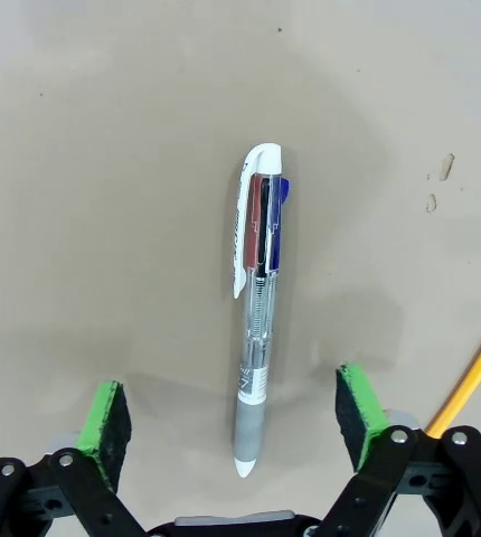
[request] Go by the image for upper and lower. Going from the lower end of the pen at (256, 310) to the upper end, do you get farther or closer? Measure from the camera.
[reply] closer
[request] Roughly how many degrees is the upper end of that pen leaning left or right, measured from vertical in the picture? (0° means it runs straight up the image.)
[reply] 3 deg right
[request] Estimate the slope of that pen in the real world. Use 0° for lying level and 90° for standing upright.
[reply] 1 deg
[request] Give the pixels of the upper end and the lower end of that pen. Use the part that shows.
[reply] (261, 143) and (246, 477)
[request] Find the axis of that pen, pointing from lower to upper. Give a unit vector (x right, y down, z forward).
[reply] (0.02, -0.93, -0.37)
